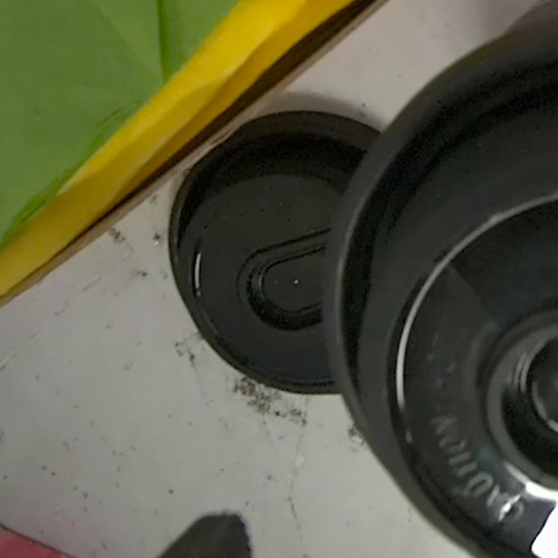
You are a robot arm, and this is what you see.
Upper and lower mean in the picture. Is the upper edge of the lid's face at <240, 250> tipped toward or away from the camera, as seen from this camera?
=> Toward
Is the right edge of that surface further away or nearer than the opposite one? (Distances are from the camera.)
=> Nearer
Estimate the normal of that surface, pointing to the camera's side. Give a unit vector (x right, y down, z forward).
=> (-0.35, 0.47, -0.81)
